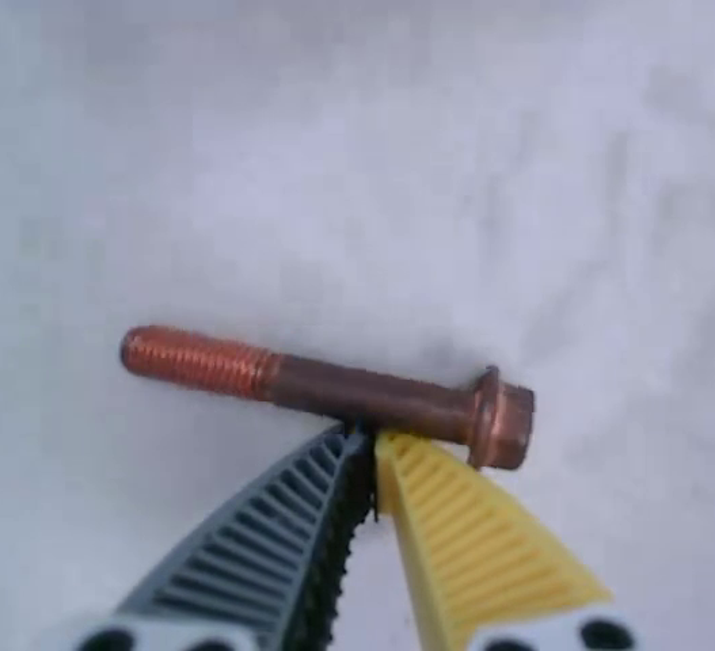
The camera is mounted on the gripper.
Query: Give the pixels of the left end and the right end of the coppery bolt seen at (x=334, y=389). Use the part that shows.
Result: (x=119, y=348) and (x=533, y=429)
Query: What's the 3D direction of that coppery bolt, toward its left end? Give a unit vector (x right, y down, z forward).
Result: x=-0.96, y=-0.17, z=0.22
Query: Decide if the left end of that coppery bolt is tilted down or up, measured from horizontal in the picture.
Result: up
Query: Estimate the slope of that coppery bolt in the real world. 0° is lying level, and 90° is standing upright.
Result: 7 degrees
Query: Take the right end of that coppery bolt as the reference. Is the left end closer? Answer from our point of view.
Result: no
